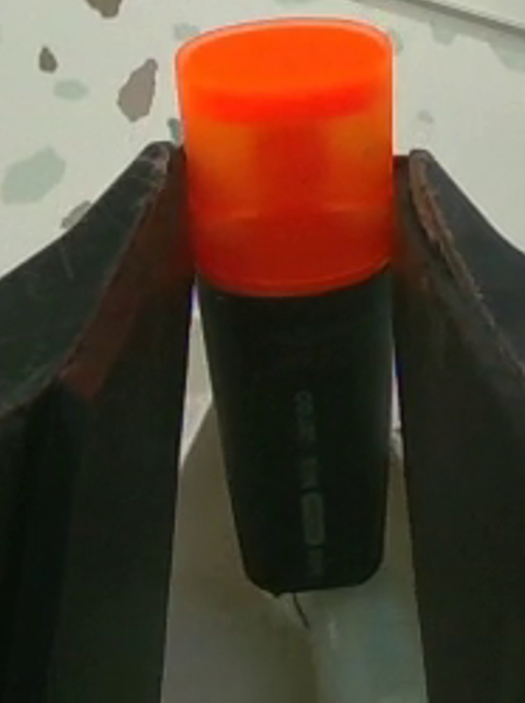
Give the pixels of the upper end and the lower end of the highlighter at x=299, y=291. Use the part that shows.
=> x=284, y=20 and x=317, y=589
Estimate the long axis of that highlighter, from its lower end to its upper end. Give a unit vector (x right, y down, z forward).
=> (-0.06, -0.83, -0.56)
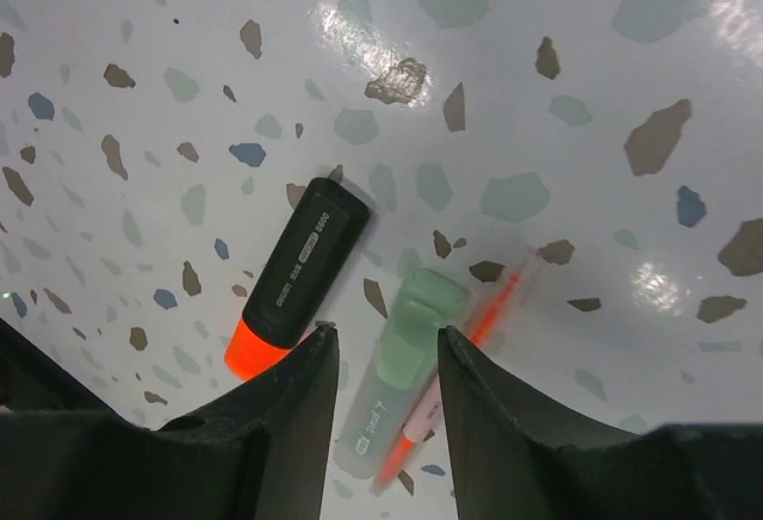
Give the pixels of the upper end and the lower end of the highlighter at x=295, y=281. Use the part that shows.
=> x=350, y=188 and x=237, y=377
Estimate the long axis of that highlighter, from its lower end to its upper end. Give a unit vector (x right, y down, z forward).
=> (0.50, -0.69, -0.52)
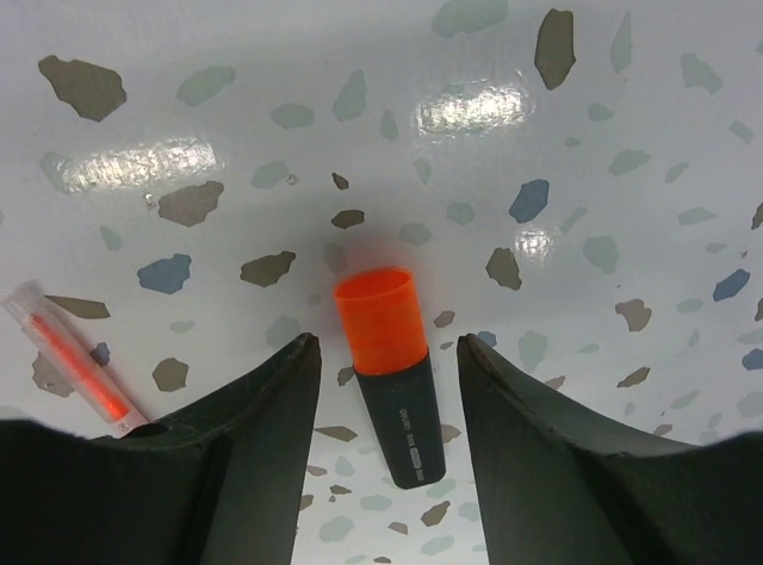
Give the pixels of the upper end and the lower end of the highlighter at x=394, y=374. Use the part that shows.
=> x=372, y=270 and x=419, y=486
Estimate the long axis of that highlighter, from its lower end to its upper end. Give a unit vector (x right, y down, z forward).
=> (-0.17, -0.83, -0.54)
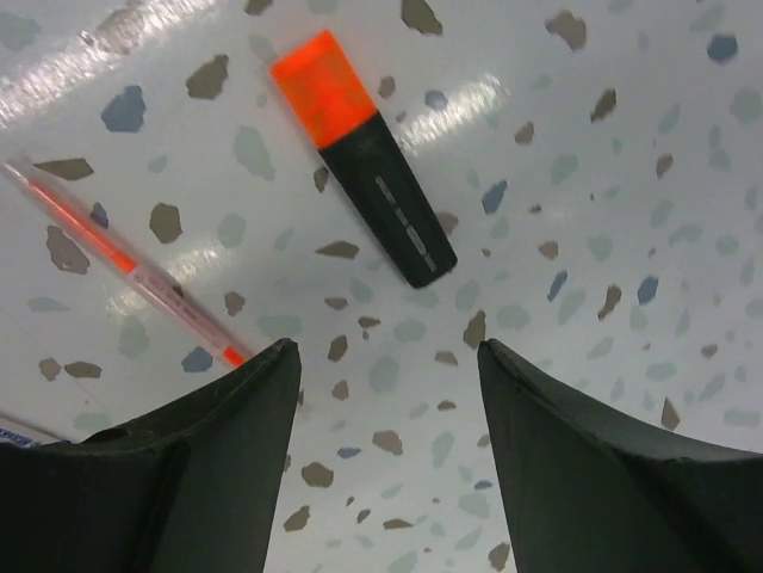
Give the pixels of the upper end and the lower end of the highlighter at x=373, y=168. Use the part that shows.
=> x=300, y=45 and x=437, y=278
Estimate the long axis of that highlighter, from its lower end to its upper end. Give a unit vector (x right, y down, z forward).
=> (-0.50, -0.75, -0.44)
